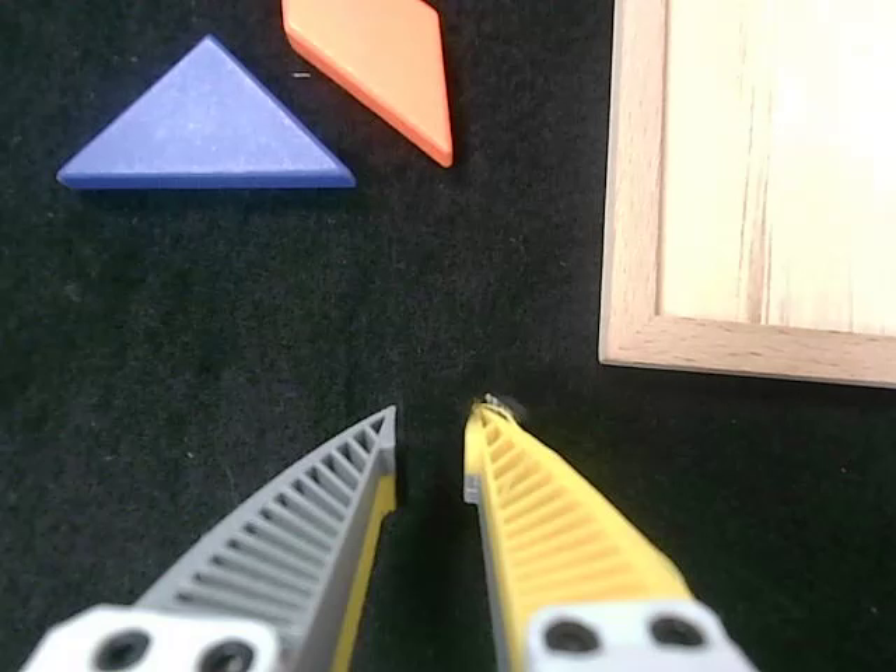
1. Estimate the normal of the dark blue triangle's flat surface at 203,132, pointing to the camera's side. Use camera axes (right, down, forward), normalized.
x=-0.02, y=-0.08, z=-1.00
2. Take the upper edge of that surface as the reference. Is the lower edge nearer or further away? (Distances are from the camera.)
nearer
